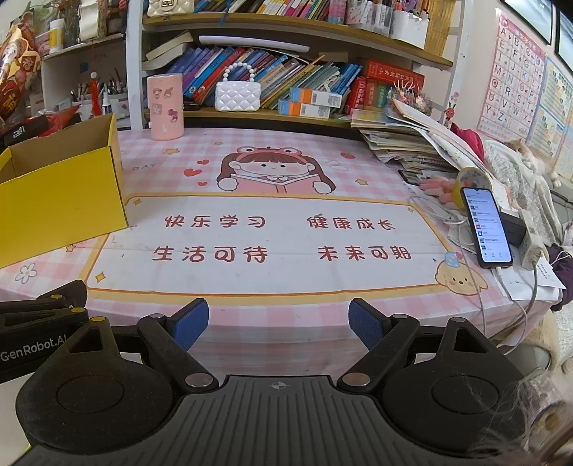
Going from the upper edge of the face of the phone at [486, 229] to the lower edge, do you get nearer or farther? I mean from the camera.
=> nearer
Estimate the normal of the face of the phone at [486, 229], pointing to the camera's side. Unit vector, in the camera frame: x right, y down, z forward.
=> x=-0.10, y=-0.51, z=-0.86
